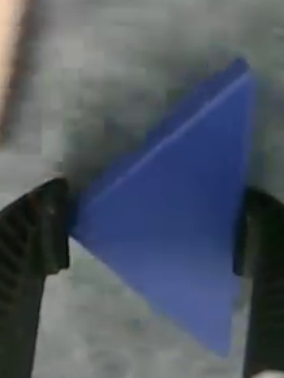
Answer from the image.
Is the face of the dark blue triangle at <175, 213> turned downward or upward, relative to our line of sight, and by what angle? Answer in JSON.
{"direction": "down", "degrees": 38}
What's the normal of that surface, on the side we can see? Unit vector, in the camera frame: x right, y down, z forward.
[0.06, 0.58, -0.81]
